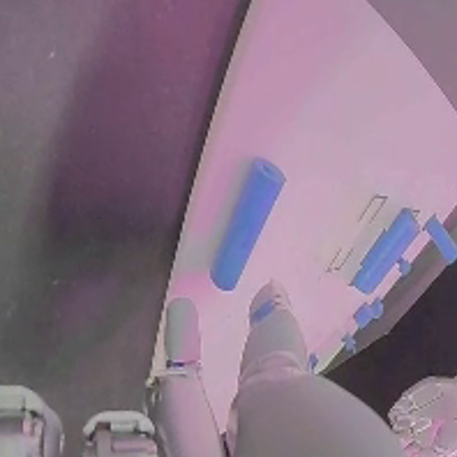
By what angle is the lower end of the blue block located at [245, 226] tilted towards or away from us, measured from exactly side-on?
away by 29 degrees

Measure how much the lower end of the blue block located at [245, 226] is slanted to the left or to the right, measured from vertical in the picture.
left by 23 degrees

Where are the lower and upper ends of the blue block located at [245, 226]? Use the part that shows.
[220, 287] and [272, 164]

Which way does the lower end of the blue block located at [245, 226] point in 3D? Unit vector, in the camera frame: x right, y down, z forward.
[-0.38, 0.79, 0.49]

